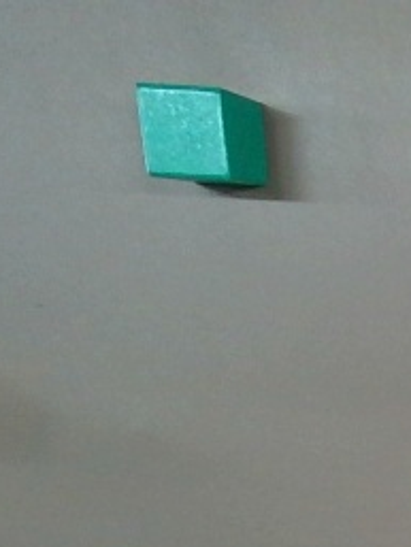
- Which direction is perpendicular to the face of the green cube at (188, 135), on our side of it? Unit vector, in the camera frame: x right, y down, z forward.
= (-0.48, 0.06, -0.87)
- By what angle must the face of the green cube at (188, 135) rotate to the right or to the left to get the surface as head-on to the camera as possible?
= Turn it 29 deg to the right.
